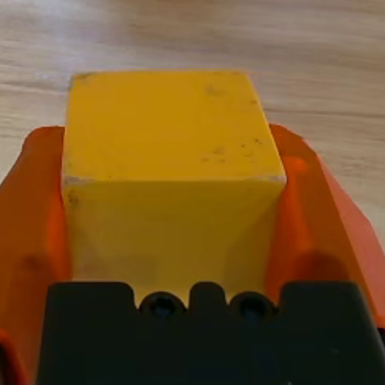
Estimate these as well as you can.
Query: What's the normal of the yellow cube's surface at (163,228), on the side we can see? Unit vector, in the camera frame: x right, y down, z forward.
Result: (0.08, 0.63, -0.78)
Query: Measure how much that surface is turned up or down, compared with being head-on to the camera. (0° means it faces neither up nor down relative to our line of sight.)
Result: Down by 42 deg.
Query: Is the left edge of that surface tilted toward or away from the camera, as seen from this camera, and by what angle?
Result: Toward by 3 deg.
